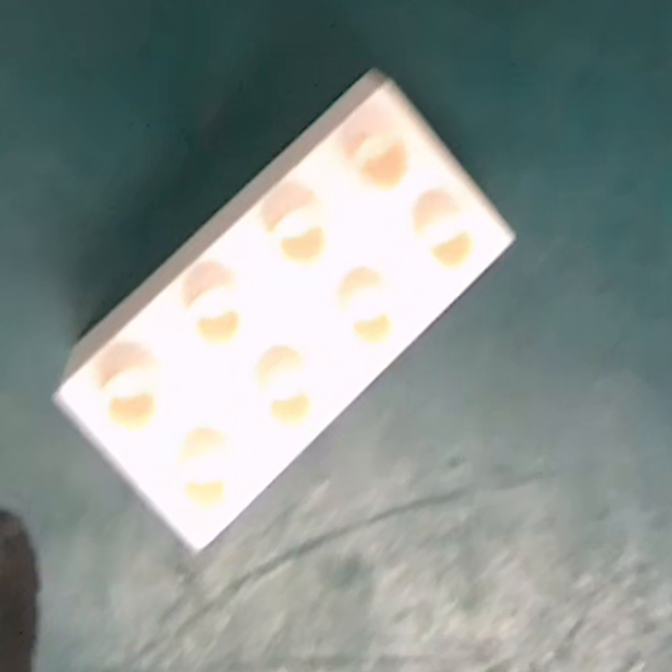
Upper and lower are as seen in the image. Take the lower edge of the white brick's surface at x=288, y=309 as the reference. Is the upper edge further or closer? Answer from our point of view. closer
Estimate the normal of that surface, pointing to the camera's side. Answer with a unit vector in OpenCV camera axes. x=0.12, y=0.29, z=-0.95
